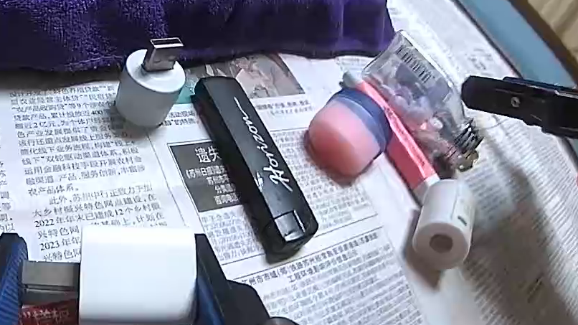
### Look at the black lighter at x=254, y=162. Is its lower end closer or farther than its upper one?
closer

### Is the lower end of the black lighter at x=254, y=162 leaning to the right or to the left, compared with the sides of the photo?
to the right

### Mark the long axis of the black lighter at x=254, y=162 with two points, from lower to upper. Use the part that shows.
x=298, y=251 and x=205, y=75

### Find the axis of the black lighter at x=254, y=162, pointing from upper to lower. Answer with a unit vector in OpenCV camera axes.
x=0.47, y=0.80, z=-0.36

